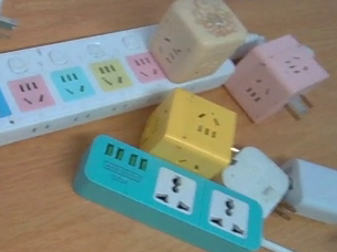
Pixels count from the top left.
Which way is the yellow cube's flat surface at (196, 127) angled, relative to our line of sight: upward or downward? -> Up.
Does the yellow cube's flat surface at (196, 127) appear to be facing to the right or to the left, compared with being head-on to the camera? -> Right.
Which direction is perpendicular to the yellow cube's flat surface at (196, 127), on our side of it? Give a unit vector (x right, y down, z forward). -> (0.46, -0.51, -0.73)
